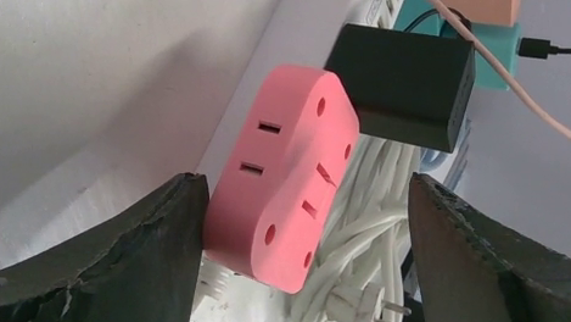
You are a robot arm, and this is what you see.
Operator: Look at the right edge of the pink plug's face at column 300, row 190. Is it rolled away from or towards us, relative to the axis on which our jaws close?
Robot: Away.
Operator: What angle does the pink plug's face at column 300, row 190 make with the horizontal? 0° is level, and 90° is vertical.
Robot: 4°.
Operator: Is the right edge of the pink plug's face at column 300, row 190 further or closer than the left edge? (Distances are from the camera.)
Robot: Further.
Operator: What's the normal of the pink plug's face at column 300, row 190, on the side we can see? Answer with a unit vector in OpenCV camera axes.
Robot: x=0.84, y=0.24, z=-0.48
